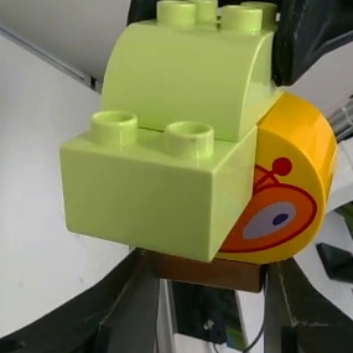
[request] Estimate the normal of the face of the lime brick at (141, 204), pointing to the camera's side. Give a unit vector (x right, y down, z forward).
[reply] [-0.34, 0.37, -0.86]
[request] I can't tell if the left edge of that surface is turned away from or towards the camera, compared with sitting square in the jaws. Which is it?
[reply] Away
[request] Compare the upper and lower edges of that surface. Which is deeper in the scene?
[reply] Lower
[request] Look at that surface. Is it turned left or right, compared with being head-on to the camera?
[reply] Left
